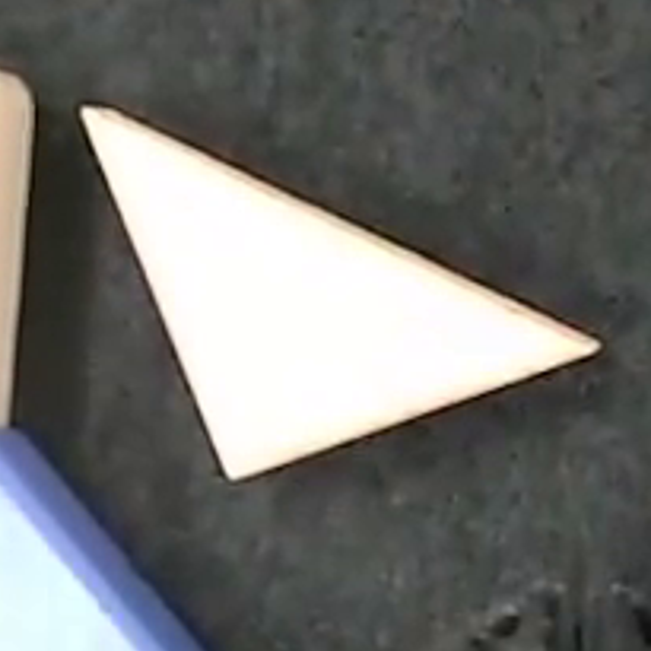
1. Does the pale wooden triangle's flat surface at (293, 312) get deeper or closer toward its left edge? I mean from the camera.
deeper
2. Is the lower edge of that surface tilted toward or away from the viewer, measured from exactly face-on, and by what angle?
0 degrees
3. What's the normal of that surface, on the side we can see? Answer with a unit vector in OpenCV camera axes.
x=-0.24, y=0.01, z=-0.97
